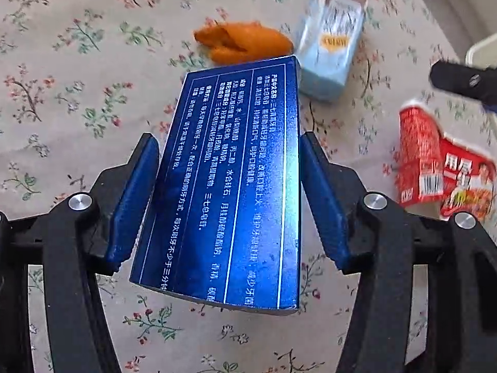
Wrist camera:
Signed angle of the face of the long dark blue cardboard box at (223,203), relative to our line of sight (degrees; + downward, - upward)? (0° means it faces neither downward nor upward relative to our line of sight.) -31
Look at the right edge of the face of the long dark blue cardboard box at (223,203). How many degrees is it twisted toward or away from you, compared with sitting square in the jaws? toward by 18 degrees
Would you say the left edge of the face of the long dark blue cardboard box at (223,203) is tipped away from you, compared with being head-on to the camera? yes
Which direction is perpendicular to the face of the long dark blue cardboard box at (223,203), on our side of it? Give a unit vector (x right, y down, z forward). (-0.26, -0.52, -0.81)
